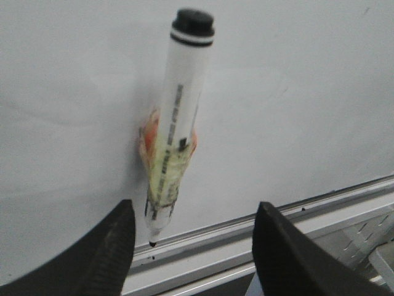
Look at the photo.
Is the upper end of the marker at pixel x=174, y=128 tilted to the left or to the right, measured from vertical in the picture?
Right
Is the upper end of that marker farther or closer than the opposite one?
Closer
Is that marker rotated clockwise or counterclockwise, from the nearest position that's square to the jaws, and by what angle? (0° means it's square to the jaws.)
CW by 8 degrees
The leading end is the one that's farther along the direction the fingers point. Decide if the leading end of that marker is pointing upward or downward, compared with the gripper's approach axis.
Down
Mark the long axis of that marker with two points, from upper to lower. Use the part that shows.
x=194, y=9 and x=153, y=245
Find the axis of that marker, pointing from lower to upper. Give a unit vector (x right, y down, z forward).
[0.19, -0.77, -0.62]
